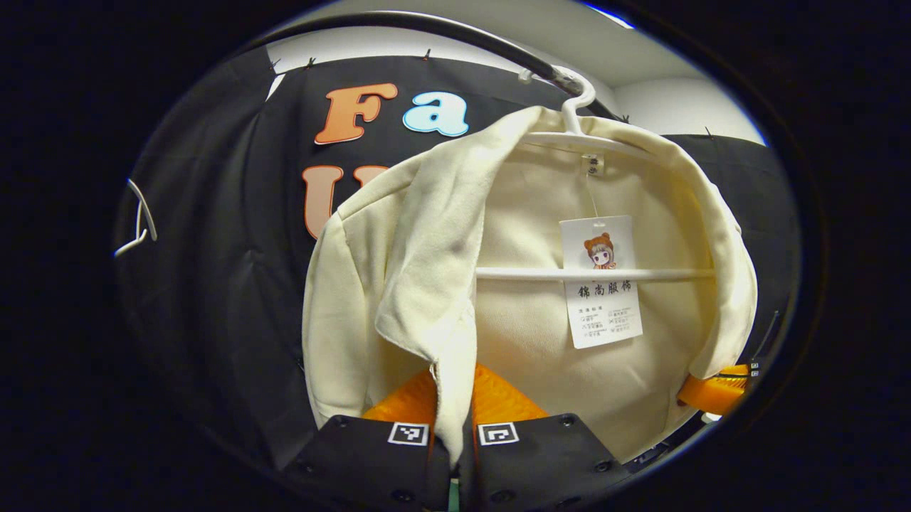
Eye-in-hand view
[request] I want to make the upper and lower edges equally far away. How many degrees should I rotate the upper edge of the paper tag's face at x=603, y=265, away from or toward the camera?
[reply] Turn it toward the camera by 3 deg.
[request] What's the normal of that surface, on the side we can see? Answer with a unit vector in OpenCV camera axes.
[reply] [-0.32, -0.10, -0.94]
